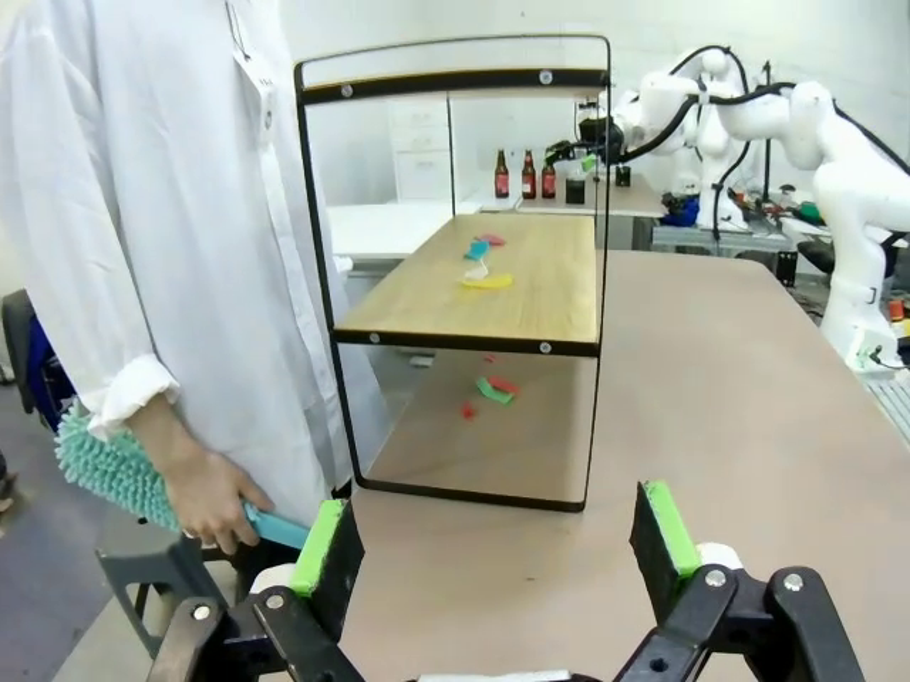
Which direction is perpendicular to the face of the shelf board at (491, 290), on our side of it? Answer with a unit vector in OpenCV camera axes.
[-0.05, -0.89, -0.45]
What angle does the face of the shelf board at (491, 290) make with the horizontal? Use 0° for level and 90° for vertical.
1°
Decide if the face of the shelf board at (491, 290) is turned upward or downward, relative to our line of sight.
up
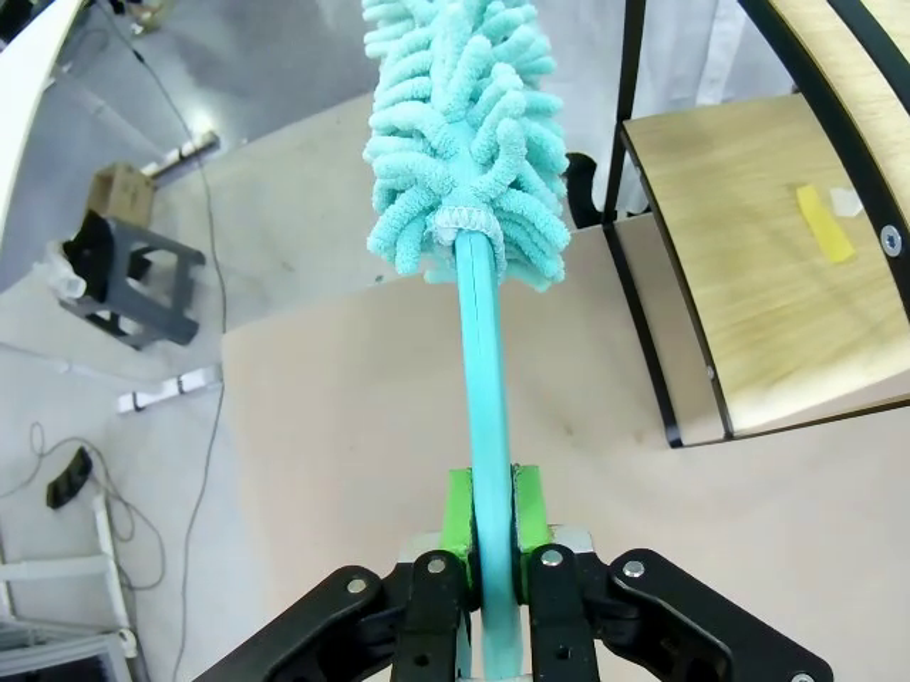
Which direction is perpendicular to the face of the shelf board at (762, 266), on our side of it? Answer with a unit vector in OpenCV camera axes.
[-0.22, -0.22, -0.95]
